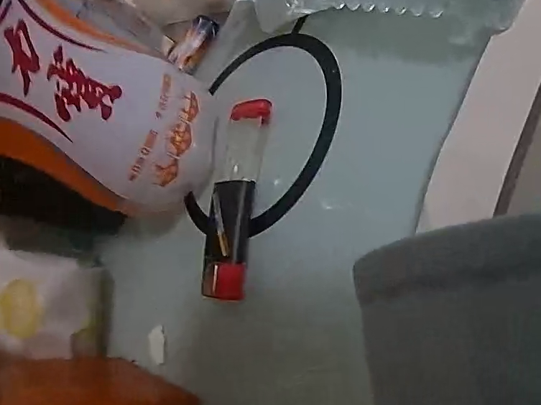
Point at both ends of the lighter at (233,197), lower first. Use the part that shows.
(221,299) and (256,97)
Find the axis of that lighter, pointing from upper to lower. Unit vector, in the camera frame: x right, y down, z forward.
(-0.13, 0.94, -0.33)
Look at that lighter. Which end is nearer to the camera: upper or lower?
the lower end
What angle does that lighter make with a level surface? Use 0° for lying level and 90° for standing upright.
6 degrees
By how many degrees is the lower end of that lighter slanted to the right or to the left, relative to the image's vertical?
10 degrees to the left
